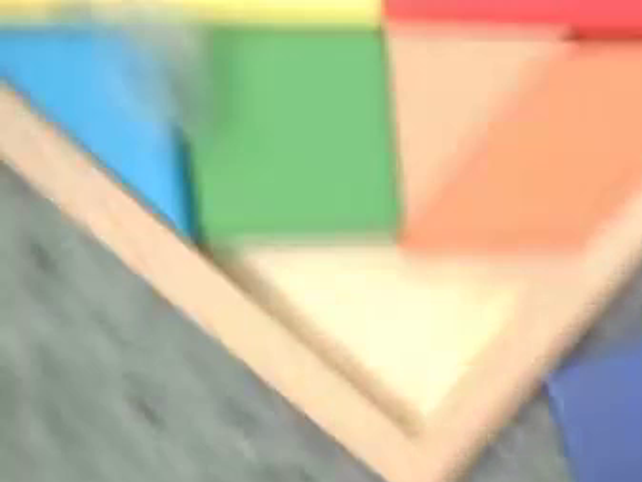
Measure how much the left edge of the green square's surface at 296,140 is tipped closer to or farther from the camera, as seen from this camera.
10° farther
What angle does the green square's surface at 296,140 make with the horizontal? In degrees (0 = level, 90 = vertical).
3°
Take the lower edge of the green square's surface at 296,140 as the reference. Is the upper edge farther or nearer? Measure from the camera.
Farther
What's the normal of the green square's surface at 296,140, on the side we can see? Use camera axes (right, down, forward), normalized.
x=-0.15, y=-0.11, z=-0.98
